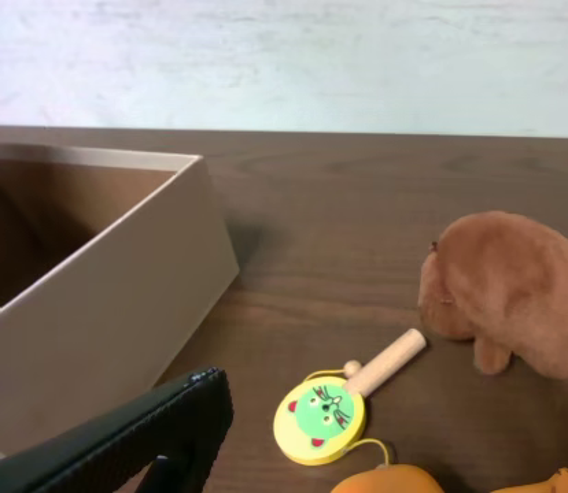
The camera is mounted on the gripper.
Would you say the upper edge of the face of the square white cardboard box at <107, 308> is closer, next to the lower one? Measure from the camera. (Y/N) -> Y
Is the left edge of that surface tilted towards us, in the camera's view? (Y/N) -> Y
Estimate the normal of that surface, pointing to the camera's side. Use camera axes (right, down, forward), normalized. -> x=0.90, y=0.14, z=-0.42
